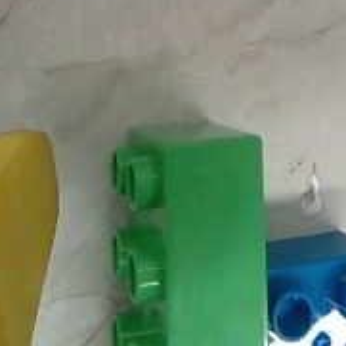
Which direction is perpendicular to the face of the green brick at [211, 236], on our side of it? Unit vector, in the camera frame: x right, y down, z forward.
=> x=0.25, y=0.14, z=-0.96
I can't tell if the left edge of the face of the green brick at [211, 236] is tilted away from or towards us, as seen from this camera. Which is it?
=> Towards.
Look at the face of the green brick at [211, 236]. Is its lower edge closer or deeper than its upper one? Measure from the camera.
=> Deeper.
